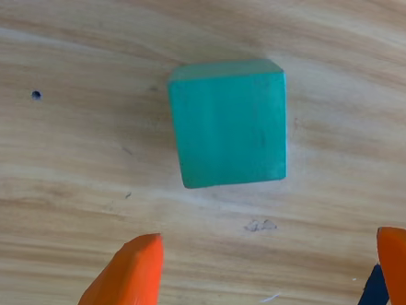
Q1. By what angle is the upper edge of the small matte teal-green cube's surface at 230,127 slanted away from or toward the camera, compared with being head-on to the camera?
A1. 14° toward the camera

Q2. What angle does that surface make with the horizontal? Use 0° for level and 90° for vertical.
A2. 1°

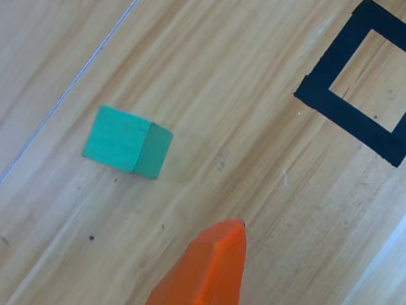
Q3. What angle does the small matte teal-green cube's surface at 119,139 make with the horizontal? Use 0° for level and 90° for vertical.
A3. 1°

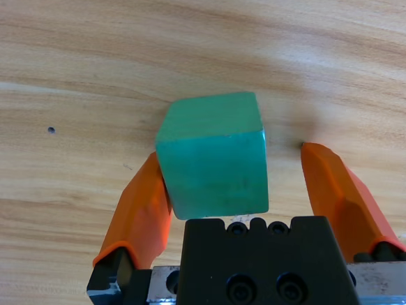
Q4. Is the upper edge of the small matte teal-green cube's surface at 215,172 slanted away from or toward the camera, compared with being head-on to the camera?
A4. Toward the camera

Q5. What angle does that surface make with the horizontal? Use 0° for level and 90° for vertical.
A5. 2°

